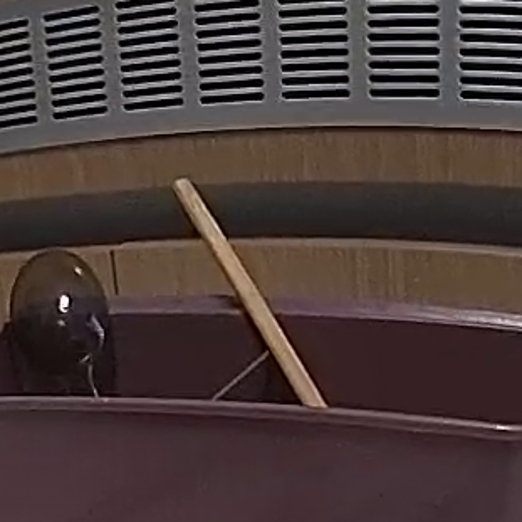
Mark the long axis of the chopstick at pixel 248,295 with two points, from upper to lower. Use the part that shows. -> 177,179 and 318,413
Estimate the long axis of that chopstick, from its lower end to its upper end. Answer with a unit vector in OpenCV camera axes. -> (-0.46, -0.77, 0.44)
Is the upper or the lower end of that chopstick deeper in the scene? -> upper
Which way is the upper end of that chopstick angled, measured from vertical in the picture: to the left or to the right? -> left
